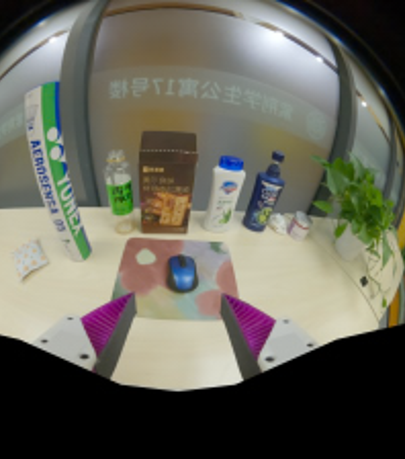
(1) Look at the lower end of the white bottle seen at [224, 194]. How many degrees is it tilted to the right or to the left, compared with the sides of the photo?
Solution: left by 13 degrees
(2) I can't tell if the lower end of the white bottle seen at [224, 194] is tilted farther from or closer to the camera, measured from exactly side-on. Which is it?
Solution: farther
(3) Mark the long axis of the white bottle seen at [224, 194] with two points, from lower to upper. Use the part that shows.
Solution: [215, 232] and [233, 156]
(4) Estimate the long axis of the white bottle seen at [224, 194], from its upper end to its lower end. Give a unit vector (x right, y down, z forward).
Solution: x=-0.16, y=0.77, z=0.62
